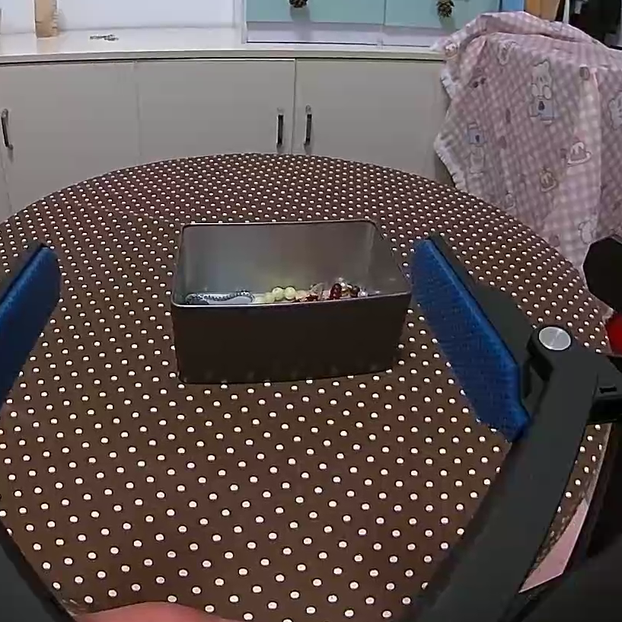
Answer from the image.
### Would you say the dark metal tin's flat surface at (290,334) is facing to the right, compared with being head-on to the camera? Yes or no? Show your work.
Normal (right, down, forward): (0.19, 0.65, -0.74)
Result: yes

